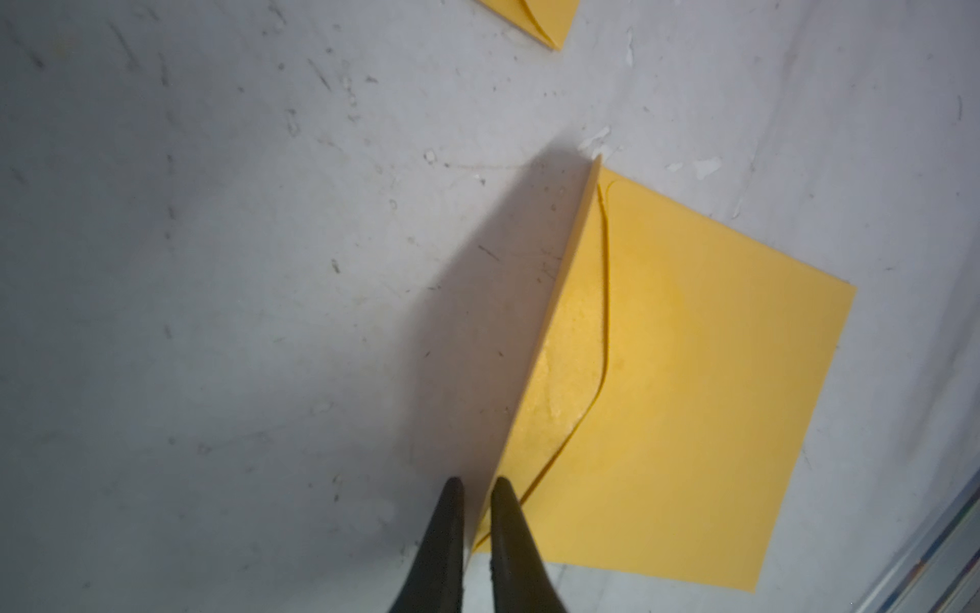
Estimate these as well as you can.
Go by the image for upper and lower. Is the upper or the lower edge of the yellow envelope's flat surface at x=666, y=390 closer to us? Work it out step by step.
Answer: Normal (right, down, forward): [0.25, 0.14, -0.96]
Result: upper
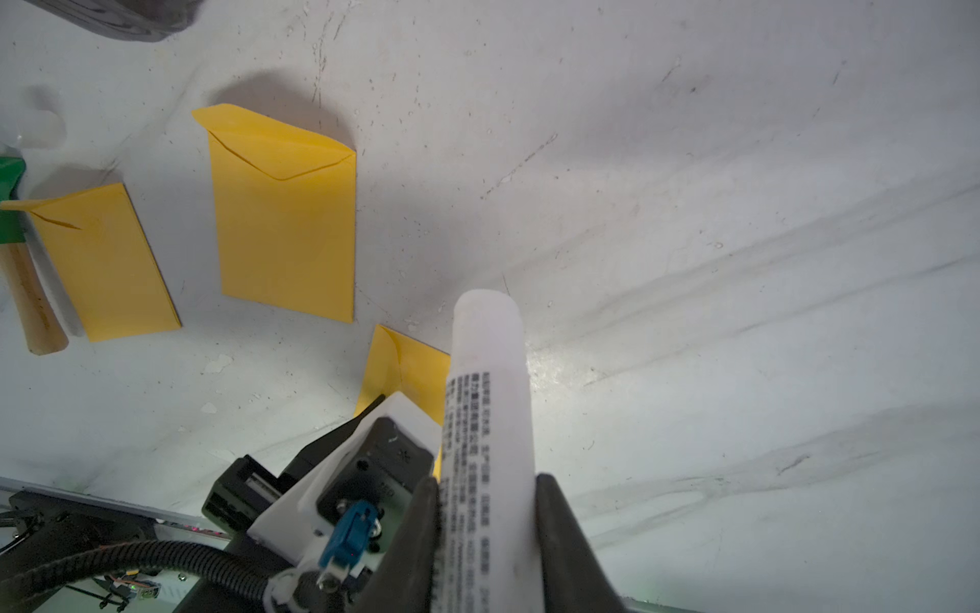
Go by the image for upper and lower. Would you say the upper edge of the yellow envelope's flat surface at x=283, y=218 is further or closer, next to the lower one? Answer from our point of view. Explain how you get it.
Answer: Normal (right, down, forward): [-0.18, 0.31, -0.93]
Result: closer
